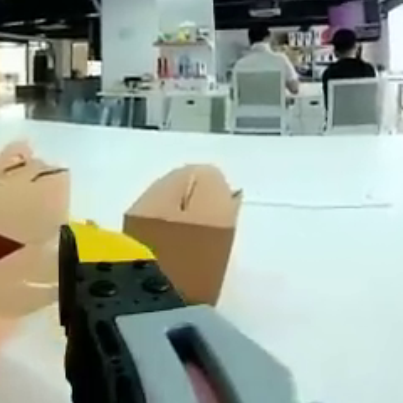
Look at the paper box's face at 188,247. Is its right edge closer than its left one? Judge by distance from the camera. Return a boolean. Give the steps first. Normal (right, down, forward): [-0.17, 0.33, -0.93]
Result: true
